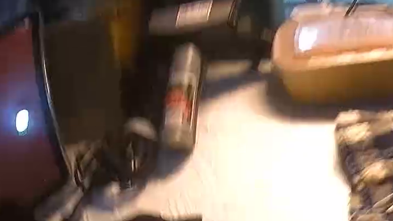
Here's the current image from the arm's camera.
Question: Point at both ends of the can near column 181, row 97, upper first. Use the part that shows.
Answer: column 188, row 43 and column 178, row 152

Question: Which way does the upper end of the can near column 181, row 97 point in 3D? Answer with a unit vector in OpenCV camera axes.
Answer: [0.00, -0.91, 0.42]

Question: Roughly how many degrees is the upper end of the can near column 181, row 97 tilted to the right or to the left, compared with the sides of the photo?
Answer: To the right by 5°

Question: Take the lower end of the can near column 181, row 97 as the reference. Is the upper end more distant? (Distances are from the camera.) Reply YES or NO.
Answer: YES

